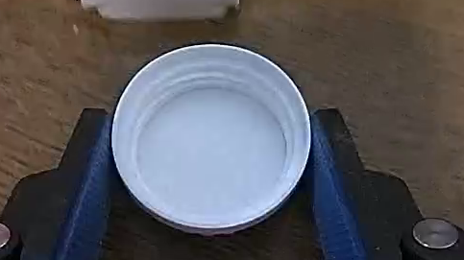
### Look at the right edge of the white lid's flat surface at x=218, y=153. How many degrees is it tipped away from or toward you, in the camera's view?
1° toward

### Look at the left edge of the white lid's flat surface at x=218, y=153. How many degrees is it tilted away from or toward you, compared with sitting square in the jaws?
1° away

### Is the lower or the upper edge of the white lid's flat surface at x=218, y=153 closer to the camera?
lower

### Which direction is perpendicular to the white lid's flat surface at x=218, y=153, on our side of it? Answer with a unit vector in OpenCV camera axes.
x=0.01, y=-0.45, z=-0.89

